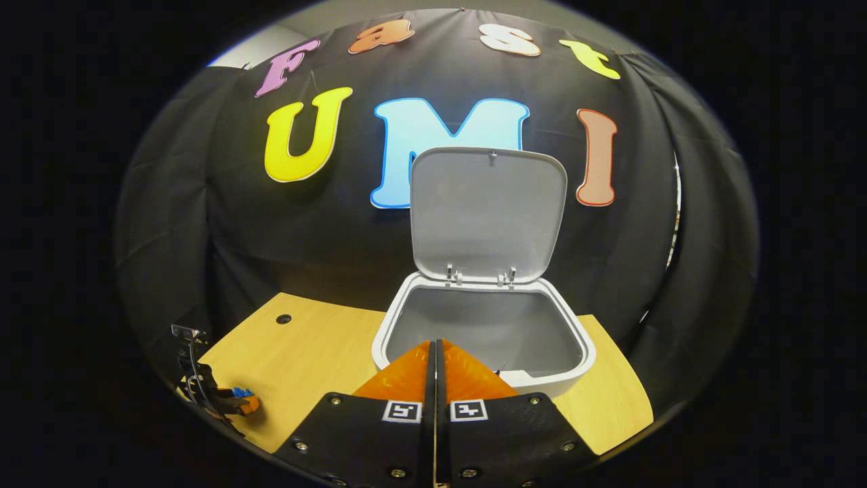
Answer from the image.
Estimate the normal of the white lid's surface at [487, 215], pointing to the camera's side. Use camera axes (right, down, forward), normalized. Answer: x=-0.12, y=0.48, z=-0.87
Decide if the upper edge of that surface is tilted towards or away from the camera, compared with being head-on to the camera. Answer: towards
